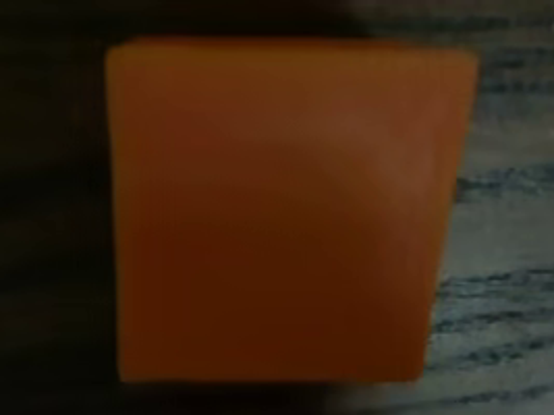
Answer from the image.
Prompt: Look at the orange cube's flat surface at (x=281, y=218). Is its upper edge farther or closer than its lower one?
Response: Closer.

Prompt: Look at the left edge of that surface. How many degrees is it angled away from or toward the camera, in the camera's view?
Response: 6 degrees toward.

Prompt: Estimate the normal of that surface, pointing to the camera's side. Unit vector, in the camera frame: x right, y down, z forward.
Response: [0.10, 0.21, -0.97]

